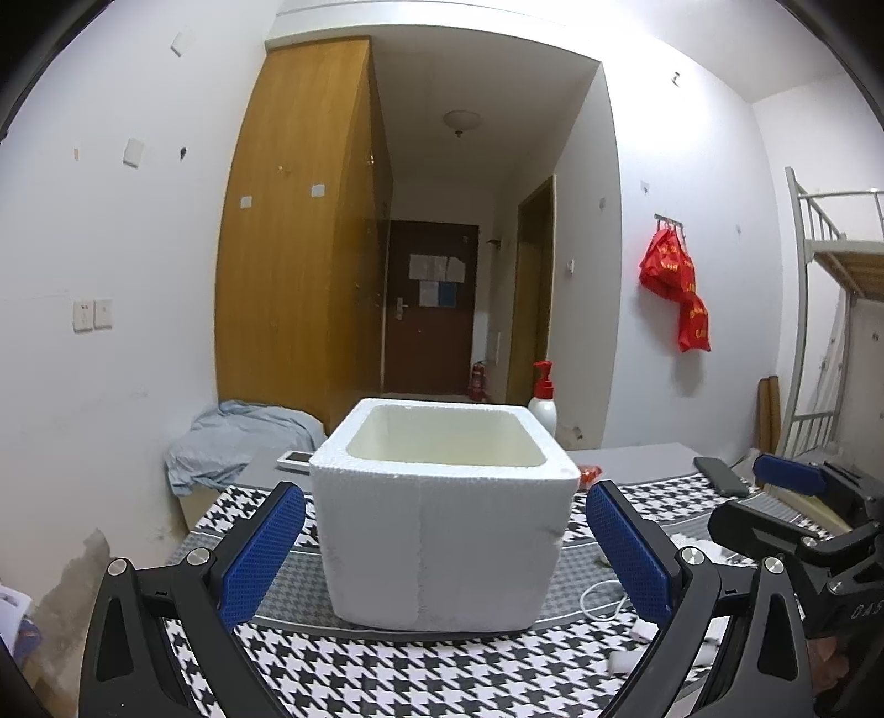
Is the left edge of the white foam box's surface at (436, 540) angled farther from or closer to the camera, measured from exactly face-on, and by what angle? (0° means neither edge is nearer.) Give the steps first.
Normal (right, down, forward): [0.01, 0.13, -0.99]
Result: 0 deg
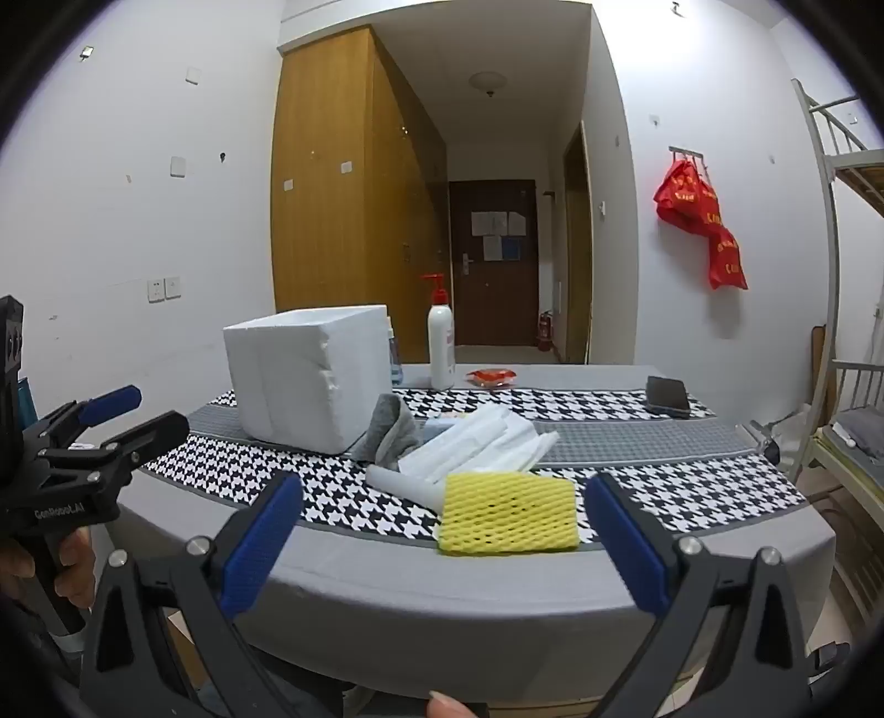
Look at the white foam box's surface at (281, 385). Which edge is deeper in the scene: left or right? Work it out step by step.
Normal (right, down, forward): [-0.24, 0.25, -0.94]
Result: The left edge
